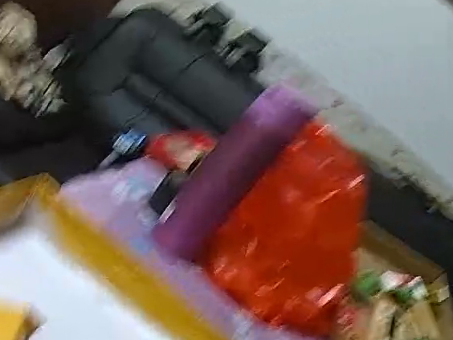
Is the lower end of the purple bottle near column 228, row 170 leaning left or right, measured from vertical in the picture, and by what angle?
left by 39 degrees
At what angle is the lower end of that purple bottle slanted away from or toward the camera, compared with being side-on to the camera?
away by 6 degrees
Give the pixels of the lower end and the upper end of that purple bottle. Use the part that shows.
column 166, row 253 and column 297, row 92
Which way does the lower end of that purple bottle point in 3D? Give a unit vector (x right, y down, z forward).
(-0.62, 0.78, 0.11)
